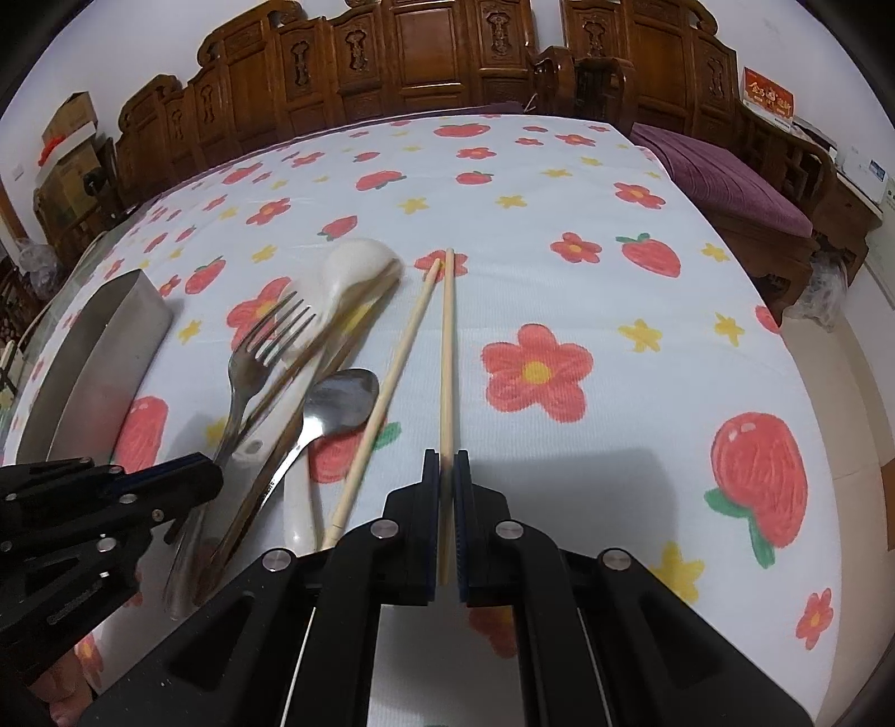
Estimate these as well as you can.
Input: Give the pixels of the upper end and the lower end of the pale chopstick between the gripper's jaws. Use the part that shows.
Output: column 448, row 249 and column 445, row 585
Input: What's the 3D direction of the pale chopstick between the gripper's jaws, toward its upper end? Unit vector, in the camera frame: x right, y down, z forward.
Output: (0.01, -0.79, 0.62)
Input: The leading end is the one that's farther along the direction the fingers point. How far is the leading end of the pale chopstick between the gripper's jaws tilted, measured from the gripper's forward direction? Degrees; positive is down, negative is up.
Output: -39
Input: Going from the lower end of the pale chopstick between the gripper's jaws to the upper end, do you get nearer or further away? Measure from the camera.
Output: further away
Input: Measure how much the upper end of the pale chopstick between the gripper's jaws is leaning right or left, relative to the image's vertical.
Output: 0°
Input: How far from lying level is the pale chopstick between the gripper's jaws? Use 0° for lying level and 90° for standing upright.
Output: 2°
